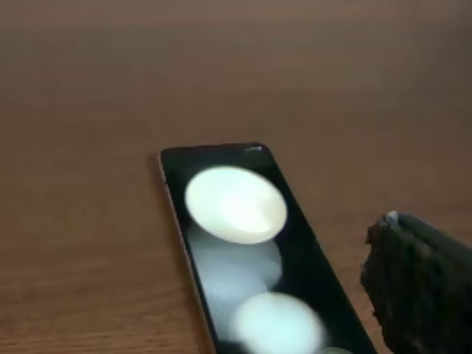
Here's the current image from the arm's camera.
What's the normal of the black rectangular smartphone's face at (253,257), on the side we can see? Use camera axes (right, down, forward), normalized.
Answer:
[0.18, -0.69, -0.71]
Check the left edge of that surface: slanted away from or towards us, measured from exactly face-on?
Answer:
Towards.
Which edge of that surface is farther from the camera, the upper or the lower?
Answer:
Upper.
